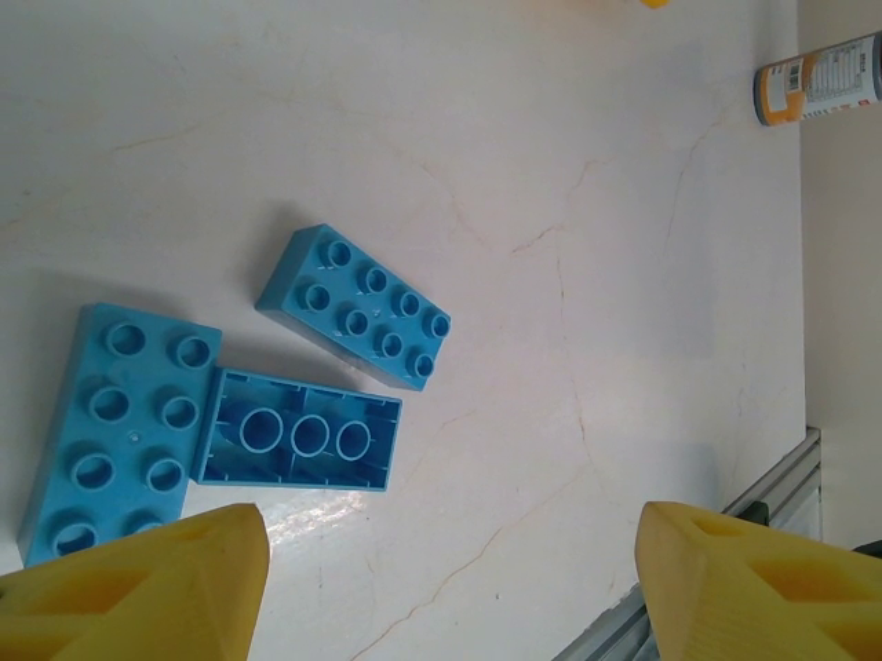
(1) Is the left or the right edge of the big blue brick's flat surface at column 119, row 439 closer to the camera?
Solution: Left
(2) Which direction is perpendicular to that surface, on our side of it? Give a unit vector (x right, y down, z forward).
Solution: (0.63, 0.00, -0.77)
